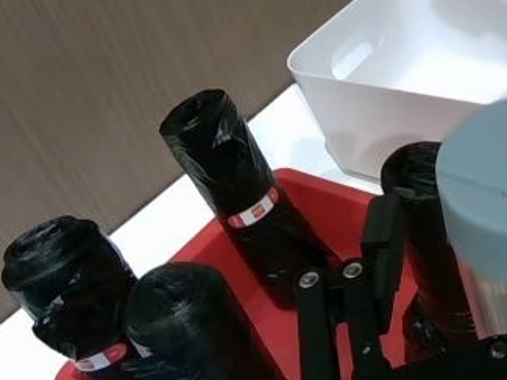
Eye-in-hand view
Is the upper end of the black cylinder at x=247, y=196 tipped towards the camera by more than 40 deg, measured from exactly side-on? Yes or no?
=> No
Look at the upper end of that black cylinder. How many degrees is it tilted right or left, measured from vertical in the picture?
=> Left by 35 deg
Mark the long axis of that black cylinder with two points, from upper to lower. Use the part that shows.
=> x=182, y=102 and x=312, y=290
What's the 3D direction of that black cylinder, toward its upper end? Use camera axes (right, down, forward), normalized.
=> x=-0.49, y=-0.71, z=-0.50
